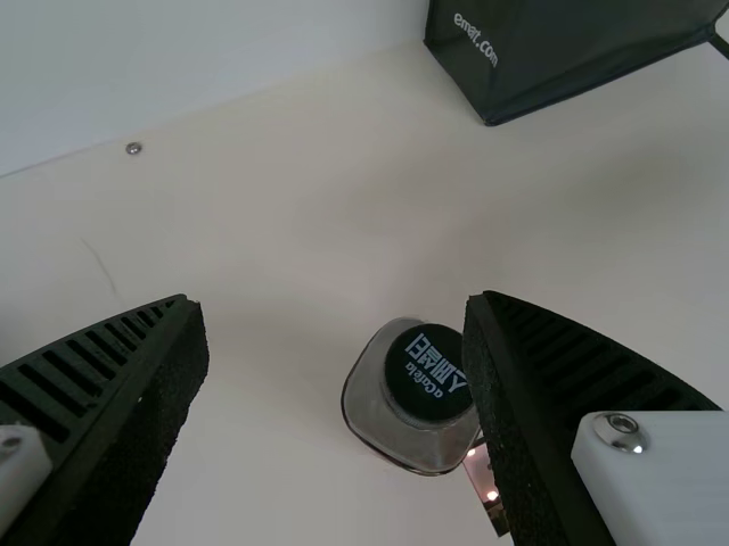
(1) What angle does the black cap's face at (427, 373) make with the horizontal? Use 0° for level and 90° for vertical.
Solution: 1 degree
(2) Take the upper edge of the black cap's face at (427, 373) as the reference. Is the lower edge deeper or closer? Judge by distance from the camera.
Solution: Closer
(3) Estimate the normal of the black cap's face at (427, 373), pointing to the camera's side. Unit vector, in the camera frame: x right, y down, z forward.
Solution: (0.00, -0.37, -0.93)
